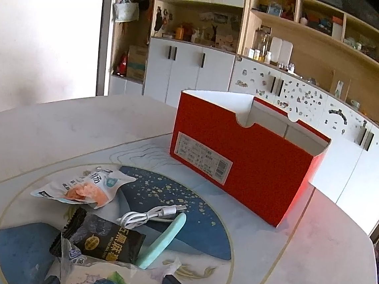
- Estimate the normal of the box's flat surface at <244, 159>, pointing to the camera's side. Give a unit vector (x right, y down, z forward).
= (-0.60, 0.15, -0.79)
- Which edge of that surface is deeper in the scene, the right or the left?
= Left
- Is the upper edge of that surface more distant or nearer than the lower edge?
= Nearer
